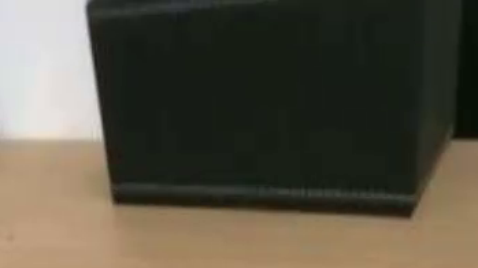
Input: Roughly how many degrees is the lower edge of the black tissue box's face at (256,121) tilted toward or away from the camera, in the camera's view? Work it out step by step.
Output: Normal (right, down, forward): (-0.37, 0.25, -0.90)
Result: Away by 15 degrees.
